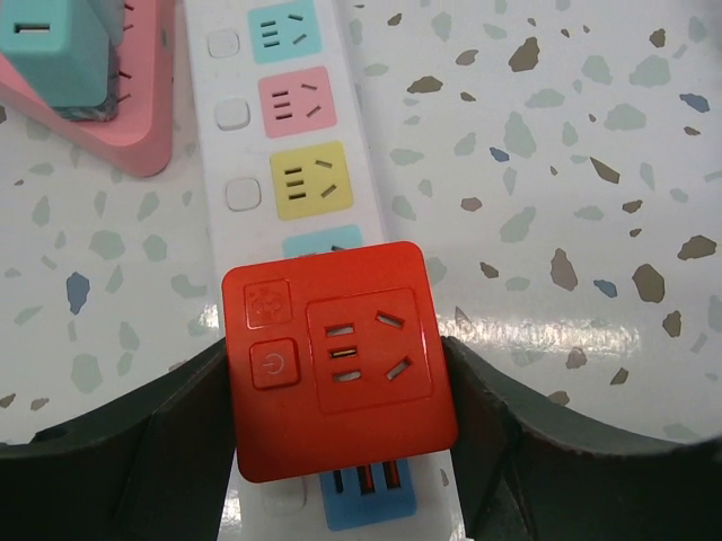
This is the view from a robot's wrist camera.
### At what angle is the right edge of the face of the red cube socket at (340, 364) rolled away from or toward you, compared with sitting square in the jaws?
1° away

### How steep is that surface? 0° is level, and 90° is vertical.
5°

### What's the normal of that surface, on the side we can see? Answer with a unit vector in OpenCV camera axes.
[0.02, -0.25, -0.97]

